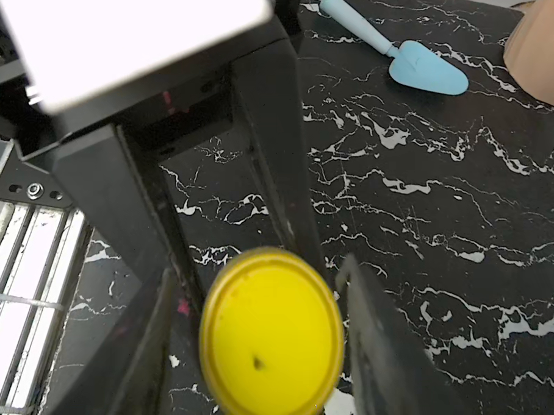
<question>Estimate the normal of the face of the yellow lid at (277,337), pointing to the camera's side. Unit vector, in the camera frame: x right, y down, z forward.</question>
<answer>(0.09, 0.06, -0.99)</answer>
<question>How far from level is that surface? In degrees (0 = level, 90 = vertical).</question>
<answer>20 degrees</answer>
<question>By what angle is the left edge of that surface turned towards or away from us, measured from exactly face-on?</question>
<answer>Towards by 5 degrees</answer>
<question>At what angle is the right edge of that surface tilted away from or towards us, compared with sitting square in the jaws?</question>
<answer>Away by 3 degrees</answer>
